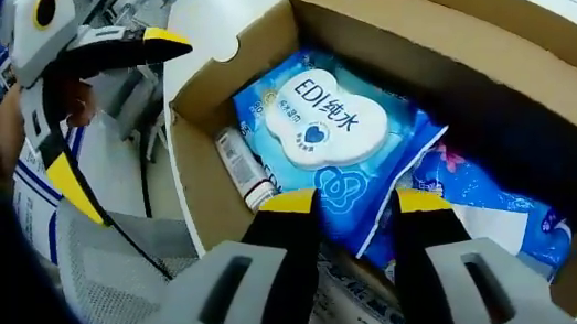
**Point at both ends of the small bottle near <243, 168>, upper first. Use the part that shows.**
<222, 130> and <266, 205>

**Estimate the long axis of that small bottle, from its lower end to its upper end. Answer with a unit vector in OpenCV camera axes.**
x=-0.51, y=-0.64, z=0.57

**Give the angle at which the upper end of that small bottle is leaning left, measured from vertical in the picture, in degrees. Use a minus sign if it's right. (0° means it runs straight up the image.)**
30

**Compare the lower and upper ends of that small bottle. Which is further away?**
Upper.

